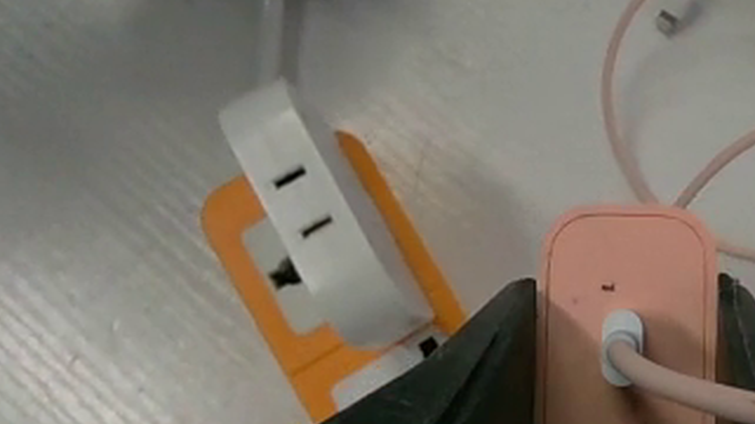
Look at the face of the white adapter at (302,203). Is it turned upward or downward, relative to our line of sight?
up
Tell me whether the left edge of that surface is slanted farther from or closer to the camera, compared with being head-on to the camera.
farther
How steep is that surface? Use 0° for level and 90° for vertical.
5 deg
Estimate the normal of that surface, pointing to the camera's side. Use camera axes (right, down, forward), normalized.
(-0.22, -0.20, -0.96)
